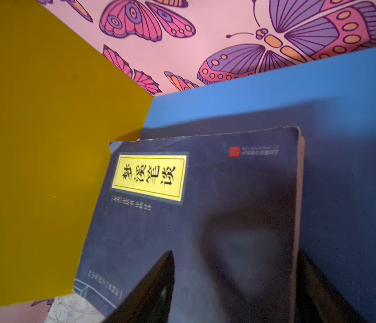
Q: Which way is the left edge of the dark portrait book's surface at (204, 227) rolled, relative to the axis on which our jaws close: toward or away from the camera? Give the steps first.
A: Normal (right, down, forward): [-0.68, -0.25, -0.69]
Line between the fingertips: [0.97, 0.00, -0.23]
Result: Away from the camera
